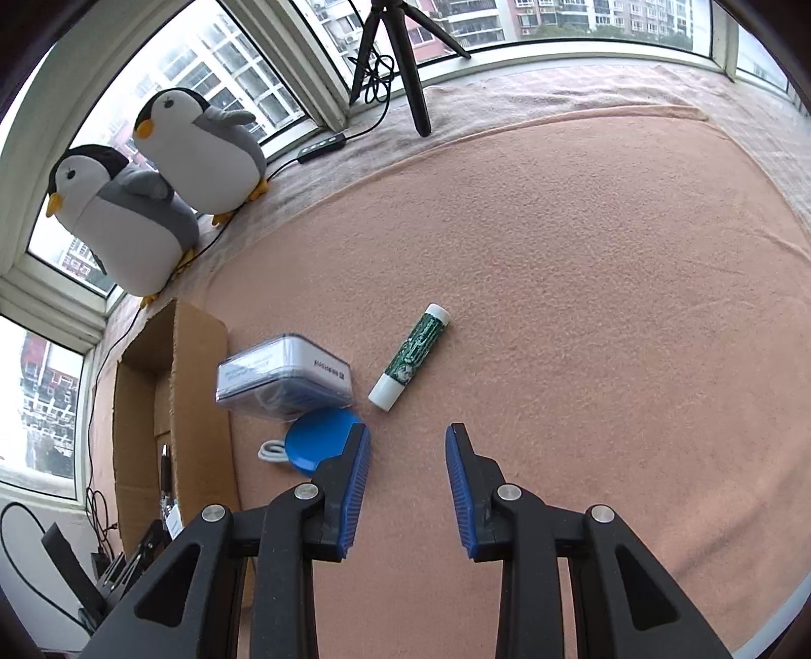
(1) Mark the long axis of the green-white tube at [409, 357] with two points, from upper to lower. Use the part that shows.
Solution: [441, 307] and [377, 407]
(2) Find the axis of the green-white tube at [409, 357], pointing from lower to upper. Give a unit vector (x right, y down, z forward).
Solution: (0.54, -0.83, 0.14)
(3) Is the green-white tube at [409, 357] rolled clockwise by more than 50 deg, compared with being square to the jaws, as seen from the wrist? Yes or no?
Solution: no
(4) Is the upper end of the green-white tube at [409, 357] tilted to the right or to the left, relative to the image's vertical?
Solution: right
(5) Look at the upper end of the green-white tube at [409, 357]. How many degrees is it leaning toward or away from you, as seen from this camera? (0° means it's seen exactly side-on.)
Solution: away by 4 deg
